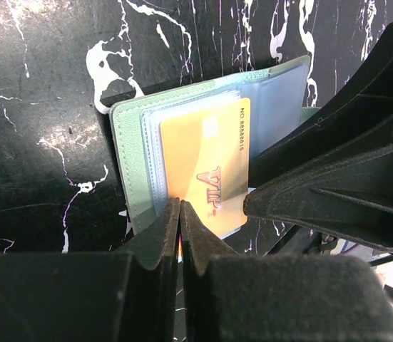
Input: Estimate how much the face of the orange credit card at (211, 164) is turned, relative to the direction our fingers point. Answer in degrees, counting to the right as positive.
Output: 33
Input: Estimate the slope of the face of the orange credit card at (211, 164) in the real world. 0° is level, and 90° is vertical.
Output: 12°
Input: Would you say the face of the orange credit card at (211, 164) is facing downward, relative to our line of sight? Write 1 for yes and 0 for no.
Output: 1
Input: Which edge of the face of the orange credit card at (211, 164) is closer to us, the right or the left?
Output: the left edge
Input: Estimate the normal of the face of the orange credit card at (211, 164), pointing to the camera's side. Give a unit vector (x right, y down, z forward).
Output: (0.55, 0.36, -0.76)
